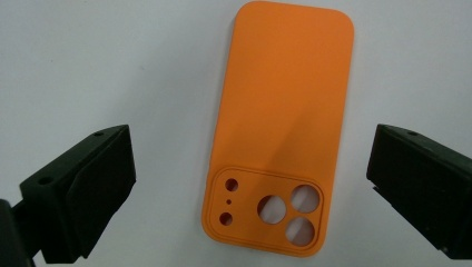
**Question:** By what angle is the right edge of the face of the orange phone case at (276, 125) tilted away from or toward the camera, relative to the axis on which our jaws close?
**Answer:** Toward the camera by 3°.

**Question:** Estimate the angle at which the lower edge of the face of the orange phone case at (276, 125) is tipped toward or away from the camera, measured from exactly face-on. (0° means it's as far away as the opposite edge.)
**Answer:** Toward the camera by 6°.

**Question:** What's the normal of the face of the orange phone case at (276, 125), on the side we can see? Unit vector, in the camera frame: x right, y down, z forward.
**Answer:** [-0.05, -0.08, -1.00]

